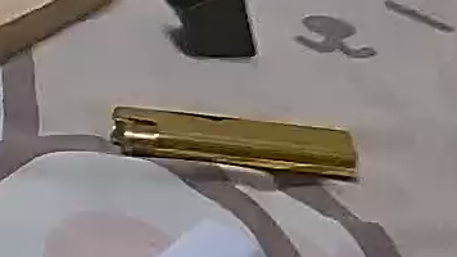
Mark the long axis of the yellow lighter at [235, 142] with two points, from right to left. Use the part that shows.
[358, 158] and [111, 127]
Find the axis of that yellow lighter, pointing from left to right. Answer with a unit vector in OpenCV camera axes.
[0.98, 0.12, 0.16]
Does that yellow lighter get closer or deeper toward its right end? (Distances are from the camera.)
deeper
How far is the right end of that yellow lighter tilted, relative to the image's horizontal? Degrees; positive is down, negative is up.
7
